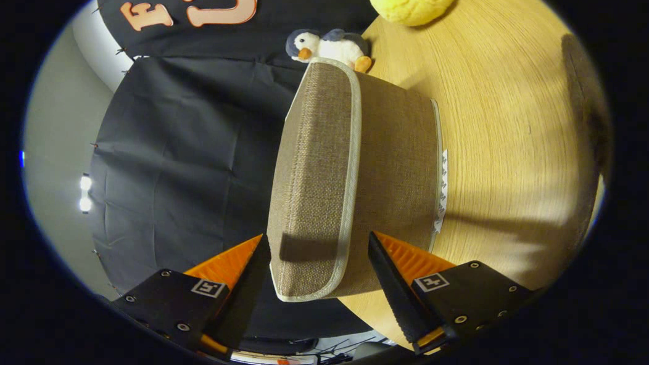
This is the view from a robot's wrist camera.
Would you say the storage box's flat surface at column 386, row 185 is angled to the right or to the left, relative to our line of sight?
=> to the right
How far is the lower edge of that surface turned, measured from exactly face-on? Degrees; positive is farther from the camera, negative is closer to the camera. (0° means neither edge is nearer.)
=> -3
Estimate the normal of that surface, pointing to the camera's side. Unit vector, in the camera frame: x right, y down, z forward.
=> [0.39, -0.04, -0.92]
